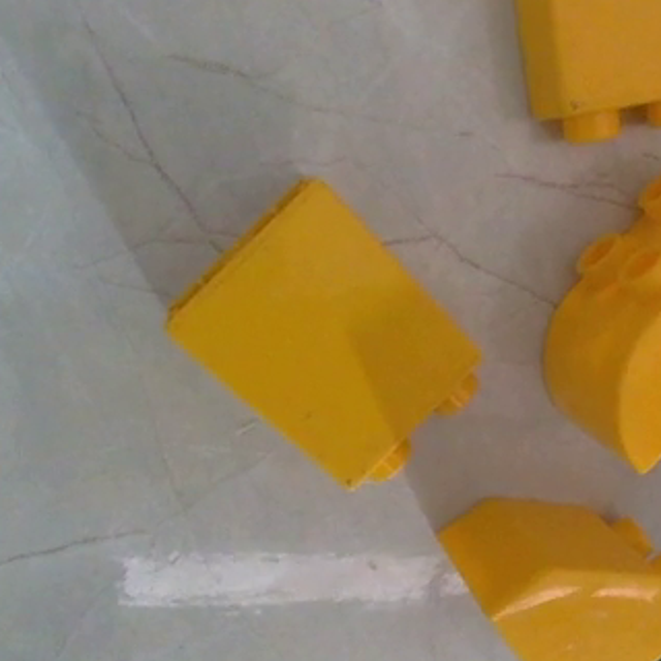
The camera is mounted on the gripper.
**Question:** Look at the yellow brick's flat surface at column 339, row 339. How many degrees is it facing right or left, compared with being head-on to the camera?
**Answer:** 9° right

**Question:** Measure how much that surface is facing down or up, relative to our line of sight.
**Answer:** 11° down

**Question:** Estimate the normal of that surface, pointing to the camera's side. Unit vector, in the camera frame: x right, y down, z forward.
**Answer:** (0.14, 0.19, -0.97)

